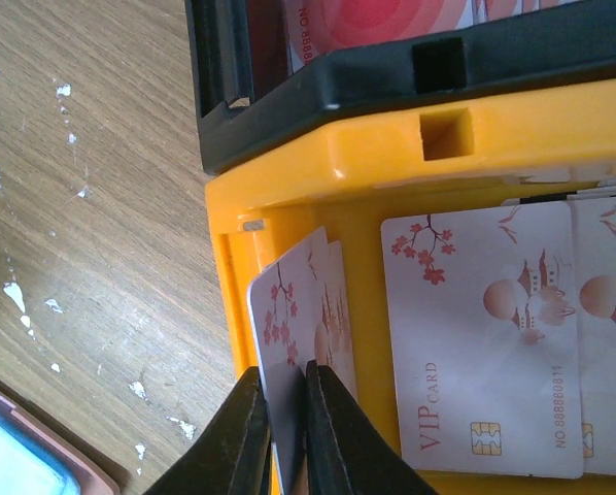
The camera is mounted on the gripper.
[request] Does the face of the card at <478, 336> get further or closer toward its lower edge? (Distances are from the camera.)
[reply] Further
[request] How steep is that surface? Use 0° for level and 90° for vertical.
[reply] 3 degrees
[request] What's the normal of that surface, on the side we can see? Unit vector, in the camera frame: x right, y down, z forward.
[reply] [-0.18, 0.09, -0.98]
